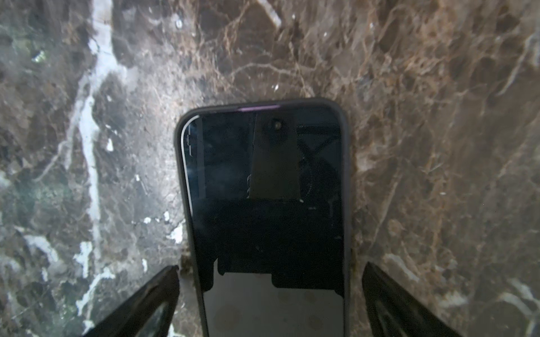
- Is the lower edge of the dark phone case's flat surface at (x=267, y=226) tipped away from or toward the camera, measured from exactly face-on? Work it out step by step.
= Normal (right, down, forward): (-0.01, 0.21, -0.98)
Result: Away from the camera
